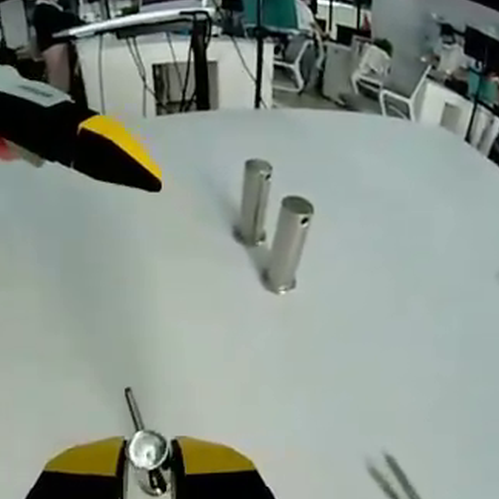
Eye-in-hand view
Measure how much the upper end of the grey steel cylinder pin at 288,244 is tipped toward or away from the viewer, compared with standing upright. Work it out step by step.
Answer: Ends: upper 298,196; lower 275,292
Axis, lower to upper (right, down, forward): x=0.13, y=-0.76, z=-0.63
Up: x=0.14, y=-0.76, z=-0.64
Result: Away by 1 degree.
